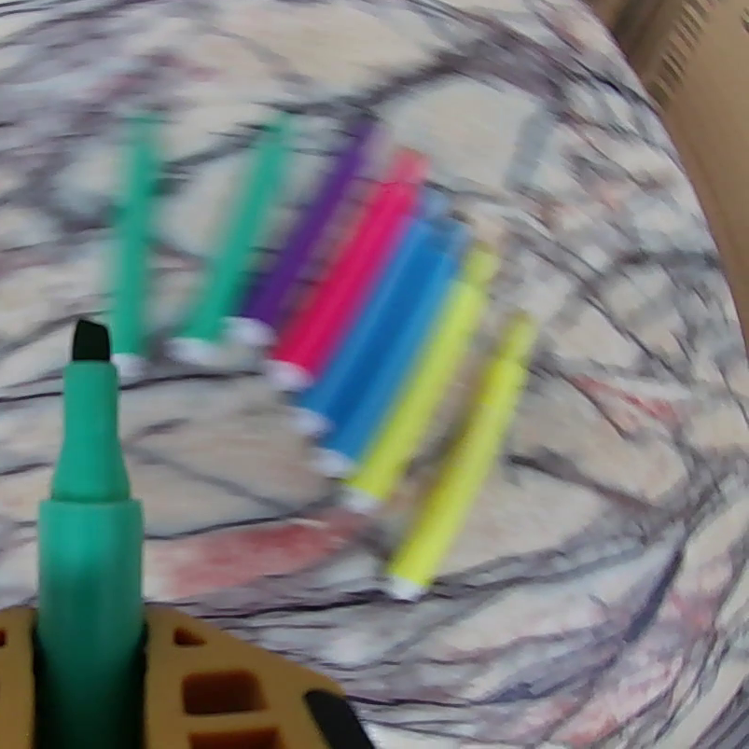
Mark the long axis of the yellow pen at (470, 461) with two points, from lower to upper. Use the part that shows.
(395, 598) and (528, 315)
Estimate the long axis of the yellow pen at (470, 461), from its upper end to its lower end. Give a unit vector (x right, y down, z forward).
[-0.44, 0.82, -0.35]
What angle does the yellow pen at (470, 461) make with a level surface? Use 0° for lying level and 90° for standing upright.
1°
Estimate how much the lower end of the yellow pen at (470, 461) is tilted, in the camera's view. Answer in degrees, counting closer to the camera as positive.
19
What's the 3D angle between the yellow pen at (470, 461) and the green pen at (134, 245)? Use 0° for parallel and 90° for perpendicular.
30°
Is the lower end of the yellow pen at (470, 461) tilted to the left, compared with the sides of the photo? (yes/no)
Yes
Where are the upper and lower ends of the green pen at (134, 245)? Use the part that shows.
(144, 115) and (122, 377)
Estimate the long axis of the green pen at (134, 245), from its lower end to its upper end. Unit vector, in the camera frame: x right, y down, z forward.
[-0.06, -0.96, 0.28]
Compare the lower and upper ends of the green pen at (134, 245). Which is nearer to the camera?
The lower end
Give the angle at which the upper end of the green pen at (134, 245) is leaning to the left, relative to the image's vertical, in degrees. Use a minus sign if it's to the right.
-5
